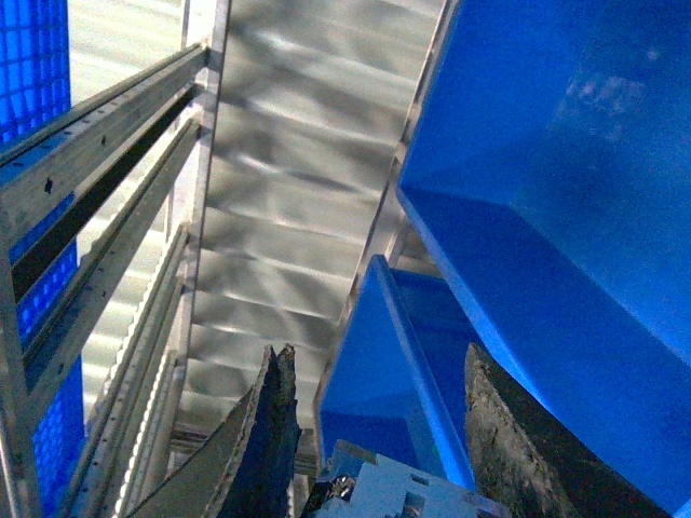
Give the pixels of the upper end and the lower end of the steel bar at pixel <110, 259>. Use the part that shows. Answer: <195, 121> and <9, 424>
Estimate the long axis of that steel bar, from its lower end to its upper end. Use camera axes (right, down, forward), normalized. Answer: (-0.13, -0.52, 0.84)
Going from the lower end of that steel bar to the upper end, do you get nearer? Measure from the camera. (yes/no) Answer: no
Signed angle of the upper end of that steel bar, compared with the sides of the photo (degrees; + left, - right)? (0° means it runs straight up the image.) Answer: -32
